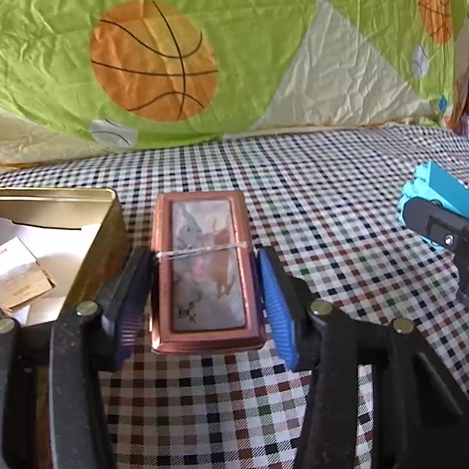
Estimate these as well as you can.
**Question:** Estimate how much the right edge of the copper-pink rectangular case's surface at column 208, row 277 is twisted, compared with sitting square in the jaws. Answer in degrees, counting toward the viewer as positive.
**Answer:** 0

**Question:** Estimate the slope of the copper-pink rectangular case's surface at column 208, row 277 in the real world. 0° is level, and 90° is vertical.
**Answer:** 20°

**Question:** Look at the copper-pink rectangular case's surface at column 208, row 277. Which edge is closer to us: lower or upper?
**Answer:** The lower edge

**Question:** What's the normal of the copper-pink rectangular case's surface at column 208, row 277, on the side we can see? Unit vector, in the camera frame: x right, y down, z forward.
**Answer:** [0.11, -0.48, -0.87]

